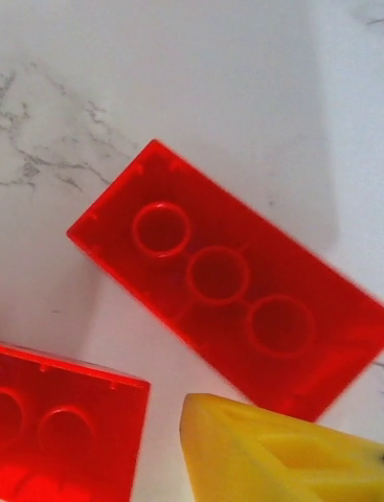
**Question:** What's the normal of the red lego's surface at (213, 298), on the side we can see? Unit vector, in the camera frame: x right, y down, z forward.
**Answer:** (0.05, -0.18, -0.98)

